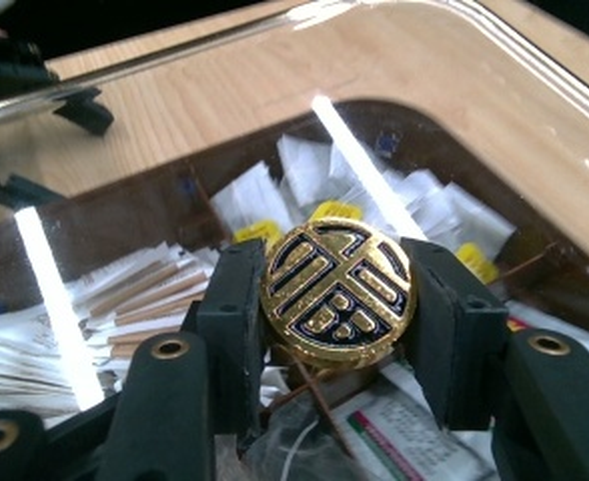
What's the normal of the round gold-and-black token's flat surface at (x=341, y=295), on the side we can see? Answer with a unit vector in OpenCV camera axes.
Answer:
[-0.07, -0.53, -0.84]
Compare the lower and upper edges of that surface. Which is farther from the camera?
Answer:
the upper edge
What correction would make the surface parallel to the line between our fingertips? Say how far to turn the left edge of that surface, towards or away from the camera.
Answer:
turn it towards the camera by 5°
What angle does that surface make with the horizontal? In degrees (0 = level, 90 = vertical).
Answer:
5°
